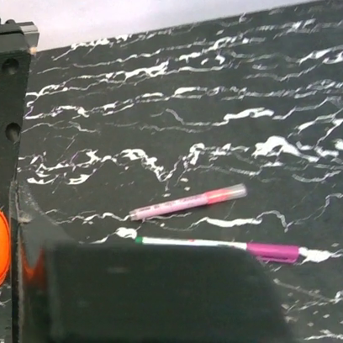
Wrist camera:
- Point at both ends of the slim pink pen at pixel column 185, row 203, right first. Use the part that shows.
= column 246, row 189 and column 129, row 216
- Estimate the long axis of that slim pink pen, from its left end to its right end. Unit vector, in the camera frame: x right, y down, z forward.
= x=0.94, y=-0.26, z=0.22
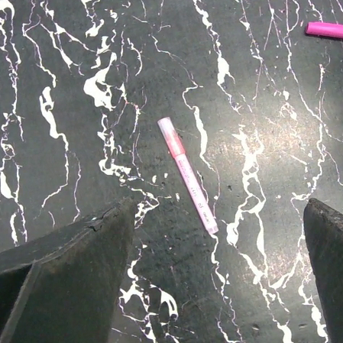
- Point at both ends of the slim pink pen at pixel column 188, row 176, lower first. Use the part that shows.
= column 214, row 233 and column 163, row 118
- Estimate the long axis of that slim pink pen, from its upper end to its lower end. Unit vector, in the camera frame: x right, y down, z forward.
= x=0.40, y=0.91, z=-0.09
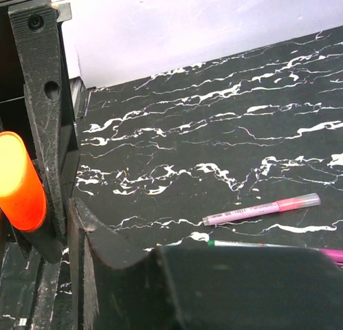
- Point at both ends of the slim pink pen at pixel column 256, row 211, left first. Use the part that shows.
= column 203, row 222 and column 319, row 198
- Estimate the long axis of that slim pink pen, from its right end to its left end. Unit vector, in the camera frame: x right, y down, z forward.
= x=-0.96, y=0.27, z=-0.08
